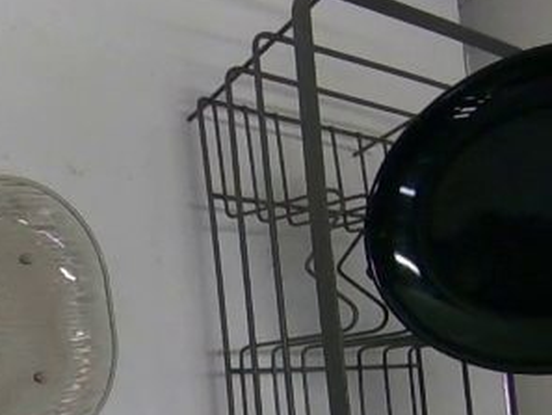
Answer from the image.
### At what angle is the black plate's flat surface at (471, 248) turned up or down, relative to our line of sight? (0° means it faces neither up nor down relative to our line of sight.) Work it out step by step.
Normal (right, down, forward): x=-0.30, y=-0.07, z=-0.95
Result: 1° up

